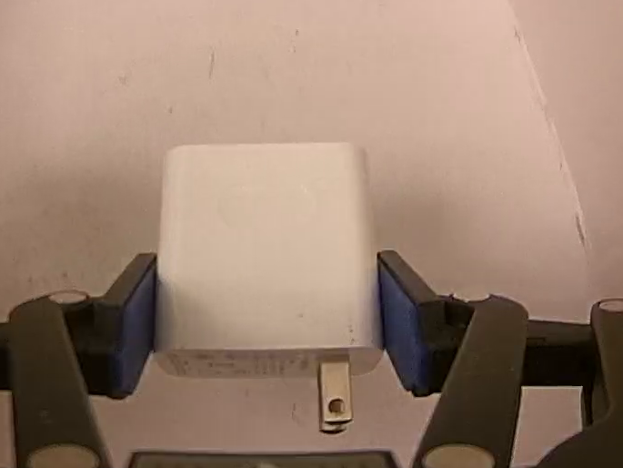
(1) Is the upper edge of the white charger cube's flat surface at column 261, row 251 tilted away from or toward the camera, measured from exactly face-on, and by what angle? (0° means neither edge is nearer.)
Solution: Away from the camera by 19 degrees
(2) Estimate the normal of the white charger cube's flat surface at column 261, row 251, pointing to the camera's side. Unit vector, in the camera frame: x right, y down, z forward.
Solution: [-0.01, -0.34, -0.94]
